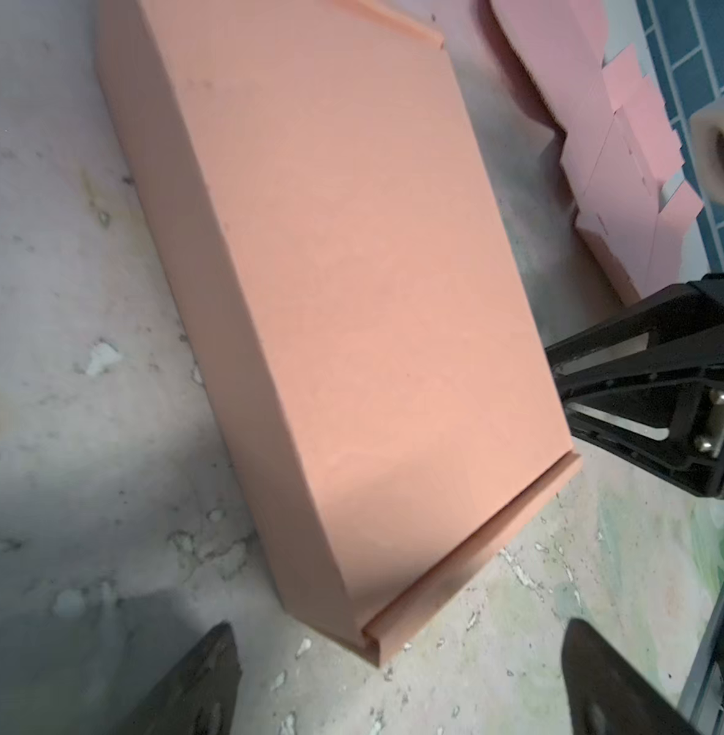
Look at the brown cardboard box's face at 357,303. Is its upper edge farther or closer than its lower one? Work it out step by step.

Normal (right, down, forward): [0.54, -0.25, -0.80]
Result: farther

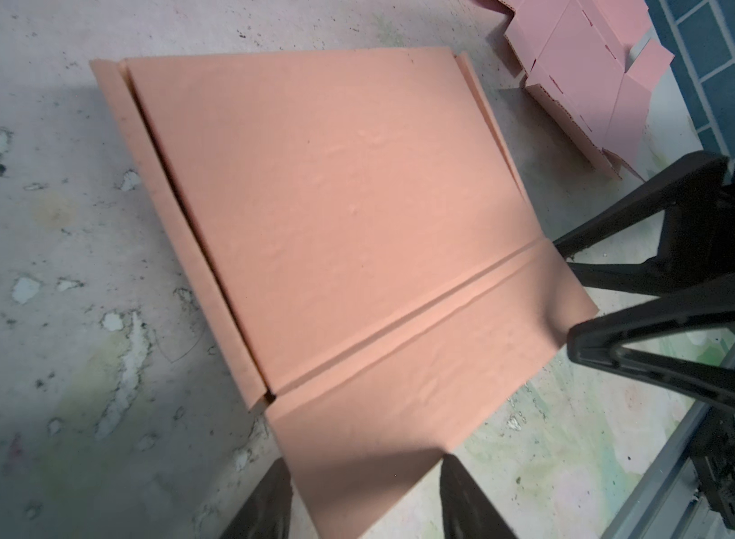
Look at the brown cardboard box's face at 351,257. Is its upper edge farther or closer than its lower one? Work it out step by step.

Normal (right, down, forward): [0.40, -0.34, -0.85]
Result: farther

